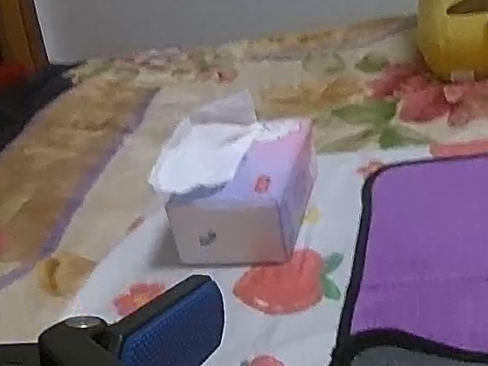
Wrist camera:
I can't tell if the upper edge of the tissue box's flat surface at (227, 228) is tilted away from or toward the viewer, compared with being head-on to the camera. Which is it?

Toward

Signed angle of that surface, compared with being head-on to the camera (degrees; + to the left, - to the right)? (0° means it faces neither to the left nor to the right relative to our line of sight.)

18

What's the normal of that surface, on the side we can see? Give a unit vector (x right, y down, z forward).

(-0.26, 0.43, -0.87)

